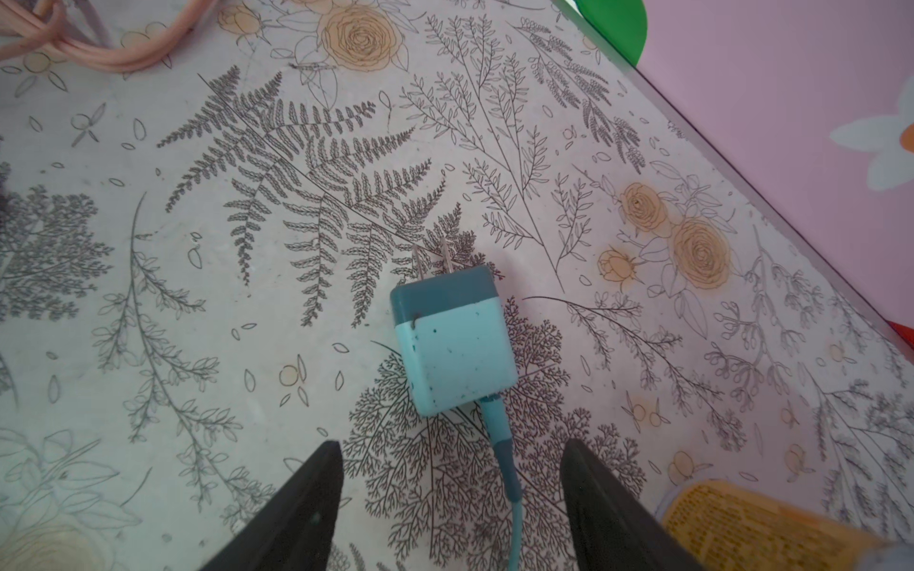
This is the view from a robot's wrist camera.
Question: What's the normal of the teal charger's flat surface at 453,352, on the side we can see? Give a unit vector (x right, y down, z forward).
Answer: (0.21, -0.14, -0.97)

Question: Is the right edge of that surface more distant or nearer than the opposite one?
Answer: more distant

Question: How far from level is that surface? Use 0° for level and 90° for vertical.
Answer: 4°

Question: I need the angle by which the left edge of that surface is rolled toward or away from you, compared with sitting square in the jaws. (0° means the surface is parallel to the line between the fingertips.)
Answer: 11° toward me

